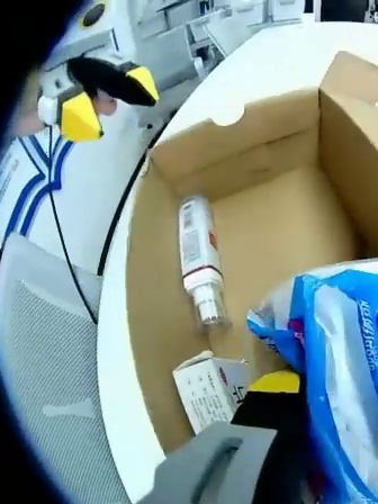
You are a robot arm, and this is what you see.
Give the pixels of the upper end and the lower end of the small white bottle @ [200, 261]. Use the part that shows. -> [191, 196] and [215, 325]
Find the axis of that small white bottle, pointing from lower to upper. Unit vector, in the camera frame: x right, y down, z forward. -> x=-0.15, y=-0.87, z=0.47
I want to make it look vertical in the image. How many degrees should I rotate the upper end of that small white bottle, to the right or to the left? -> Turn it to the right by 11 deg
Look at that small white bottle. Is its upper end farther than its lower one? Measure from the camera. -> Yep
